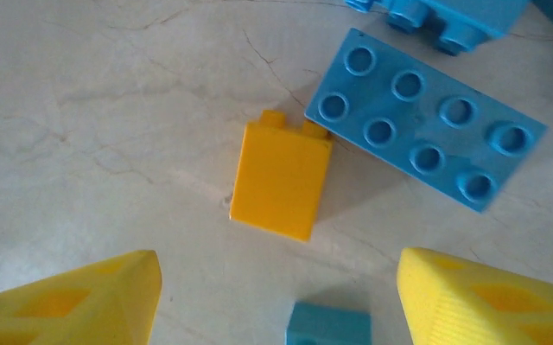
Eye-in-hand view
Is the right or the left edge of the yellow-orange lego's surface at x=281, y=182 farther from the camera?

Left

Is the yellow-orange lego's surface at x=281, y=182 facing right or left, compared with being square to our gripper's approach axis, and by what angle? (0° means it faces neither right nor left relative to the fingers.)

Left by 14 degrees

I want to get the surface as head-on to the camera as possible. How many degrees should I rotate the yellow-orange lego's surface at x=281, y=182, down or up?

Turn it up by 15 degrees

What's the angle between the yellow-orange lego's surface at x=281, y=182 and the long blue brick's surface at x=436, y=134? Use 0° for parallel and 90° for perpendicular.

1 degree

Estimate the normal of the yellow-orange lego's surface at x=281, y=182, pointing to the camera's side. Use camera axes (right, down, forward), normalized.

[-0.23, 0.22, -0.95]

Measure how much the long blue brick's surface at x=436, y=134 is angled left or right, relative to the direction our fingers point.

Left by 13 degrees

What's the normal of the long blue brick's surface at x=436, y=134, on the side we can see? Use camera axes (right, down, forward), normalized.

[-0.21, 0.23, -0.95]

